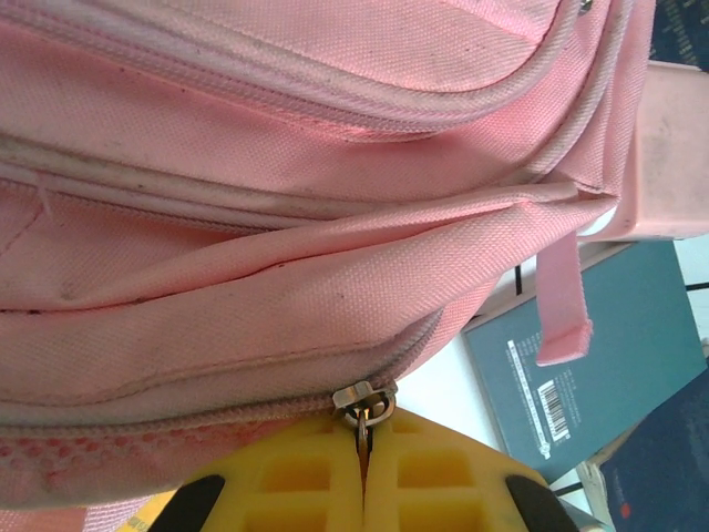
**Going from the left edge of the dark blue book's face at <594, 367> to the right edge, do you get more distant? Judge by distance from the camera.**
Yep

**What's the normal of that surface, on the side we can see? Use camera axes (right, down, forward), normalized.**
x=0.33, y=-0.03, z=-0.94

